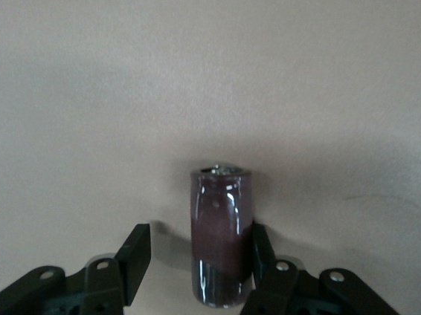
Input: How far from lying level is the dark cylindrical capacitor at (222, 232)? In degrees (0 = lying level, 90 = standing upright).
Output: 0 degrees
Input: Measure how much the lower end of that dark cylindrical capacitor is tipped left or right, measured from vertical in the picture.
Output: 2 degrees left
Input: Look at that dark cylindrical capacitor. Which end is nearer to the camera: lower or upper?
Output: The upper end
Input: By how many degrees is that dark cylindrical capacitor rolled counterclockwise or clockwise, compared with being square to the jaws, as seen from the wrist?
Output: 3 degrees clockwise
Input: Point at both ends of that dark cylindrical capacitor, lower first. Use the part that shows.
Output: (219, 307) and (225, 165)
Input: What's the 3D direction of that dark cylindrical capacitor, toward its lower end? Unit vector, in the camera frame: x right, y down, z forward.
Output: x=-0.04, y=0.99, z=0.10
